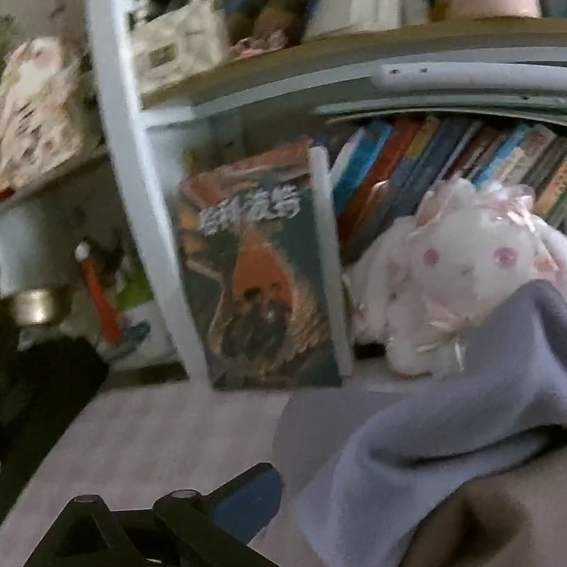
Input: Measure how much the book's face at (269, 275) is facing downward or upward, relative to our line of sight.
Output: 10 deg down
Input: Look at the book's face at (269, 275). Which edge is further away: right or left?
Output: left
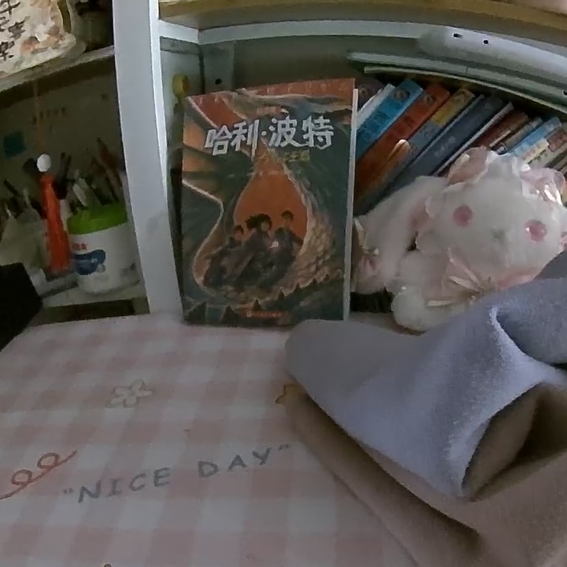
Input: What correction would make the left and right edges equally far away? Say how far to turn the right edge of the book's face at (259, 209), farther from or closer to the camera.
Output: turn it 25 deg farther from the camera
